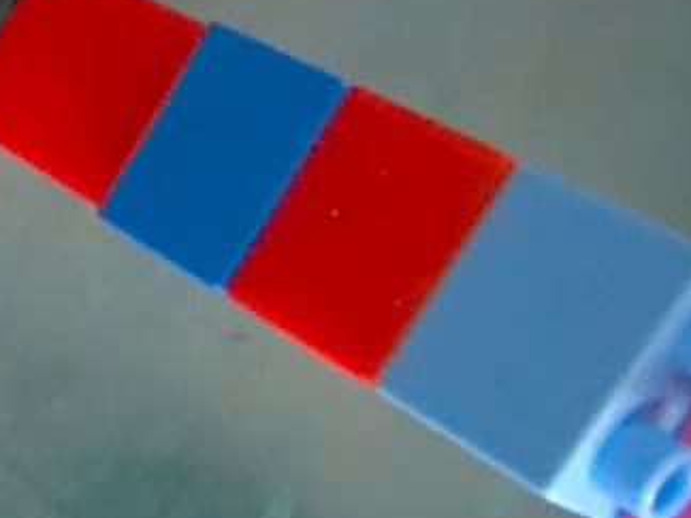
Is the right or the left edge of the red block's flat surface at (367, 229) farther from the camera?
left

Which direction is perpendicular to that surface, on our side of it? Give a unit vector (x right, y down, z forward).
(-0.40, -0.15, -0.90)

